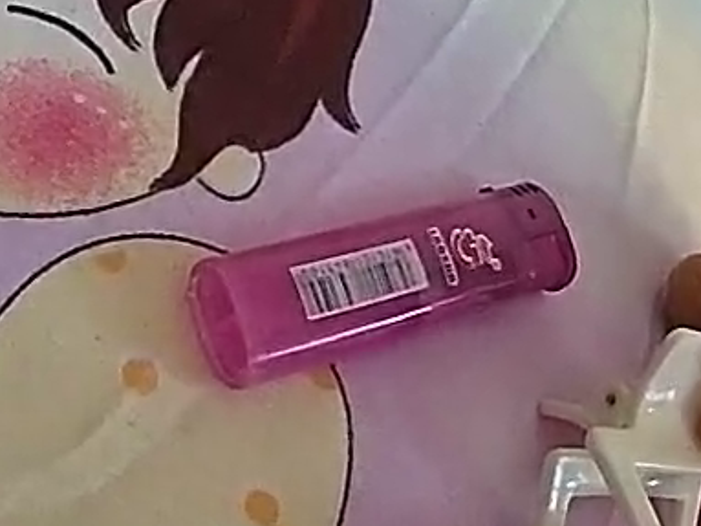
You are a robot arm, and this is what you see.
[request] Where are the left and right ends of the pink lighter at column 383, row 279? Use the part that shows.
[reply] column 195, row 333 and column 568, row 219
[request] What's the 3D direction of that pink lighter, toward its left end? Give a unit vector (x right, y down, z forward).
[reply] (-0.72, 0.19, -0.67)
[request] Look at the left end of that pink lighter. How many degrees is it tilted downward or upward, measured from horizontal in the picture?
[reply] 17 degrees downward
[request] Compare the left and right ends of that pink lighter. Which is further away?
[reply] the right end
